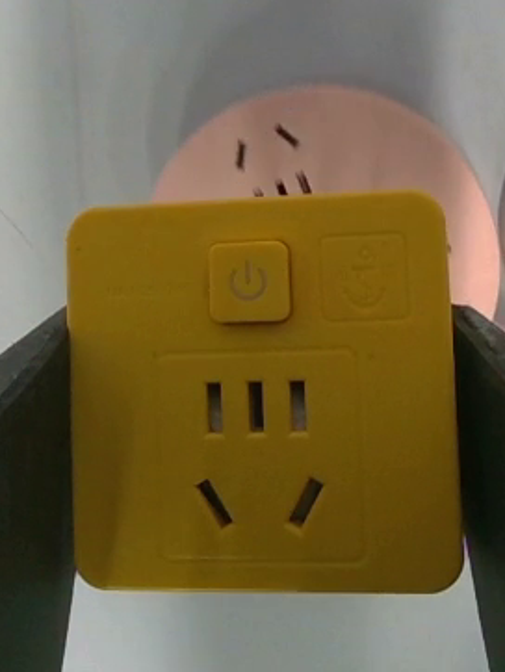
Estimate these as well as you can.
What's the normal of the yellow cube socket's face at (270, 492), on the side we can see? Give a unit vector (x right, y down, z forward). x=-0.13, y=-0.01, z=-0.99
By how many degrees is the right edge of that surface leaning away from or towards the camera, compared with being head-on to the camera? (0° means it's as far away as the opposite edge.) 6° towards the camera
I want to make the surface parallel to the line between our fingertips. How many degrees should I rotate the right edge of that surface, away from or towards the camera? turn it 6° away from the camera
